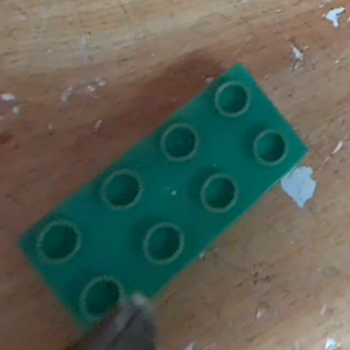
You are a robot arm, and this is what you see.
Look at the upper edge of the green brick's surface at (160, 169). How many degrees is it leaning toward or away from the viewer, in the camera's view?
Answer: away from the viewer by 5 deg
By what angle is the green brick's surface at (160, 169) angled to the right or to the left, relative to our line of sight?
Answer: to the left by 4 deg
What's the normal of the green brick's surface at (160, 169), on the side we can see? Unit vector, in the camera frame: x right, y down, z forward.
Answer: [-0.06, -0.08, -1.00]
